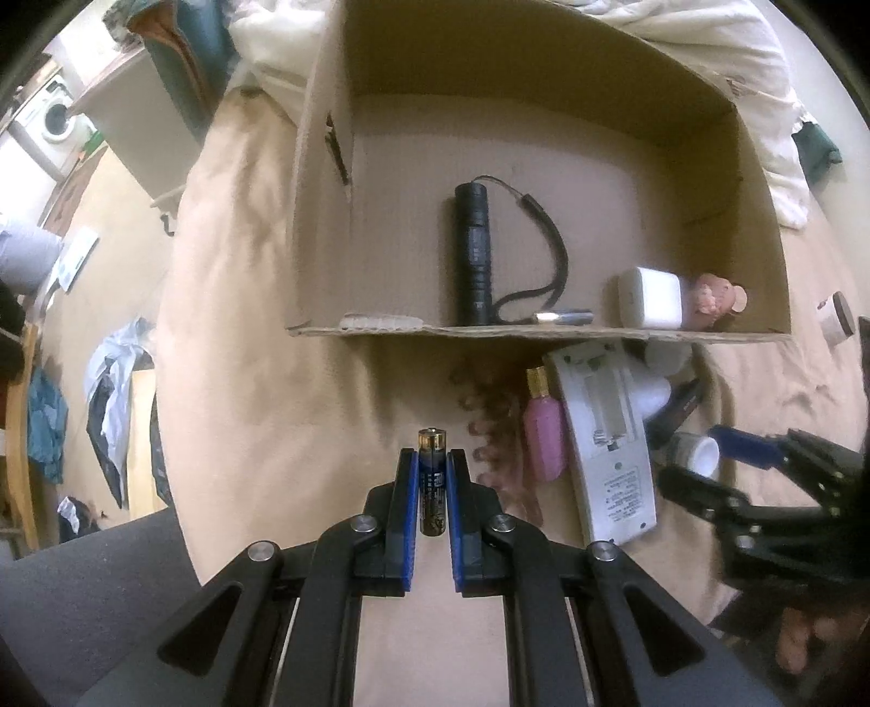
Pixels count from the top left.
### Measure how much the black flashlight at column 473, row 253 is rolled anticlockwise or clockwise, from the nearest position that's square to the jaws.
1 degree anticlockwise

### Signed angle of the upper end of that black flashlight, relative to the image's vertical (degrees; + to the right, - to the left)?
-2

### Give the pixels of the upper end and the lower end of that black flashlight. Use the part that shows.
column 470, row 181 and column 475, row 325

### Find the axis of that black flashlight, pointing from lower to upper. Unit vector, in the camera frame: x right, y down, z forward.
x=-0.01, y=-1.00, z=-0.04

